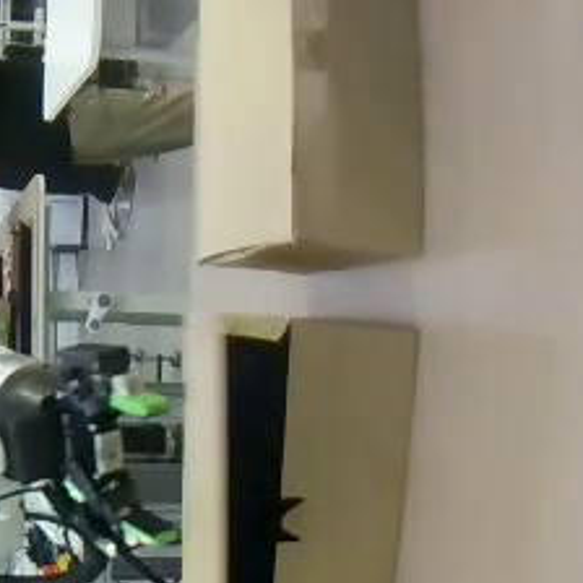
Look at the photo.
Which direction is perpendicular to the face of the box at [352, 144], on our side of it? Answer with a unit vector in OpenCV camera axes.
x=0.38, y=-0.04, z=-0.92
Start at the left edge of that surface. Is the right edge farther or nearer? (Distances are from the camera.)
farther
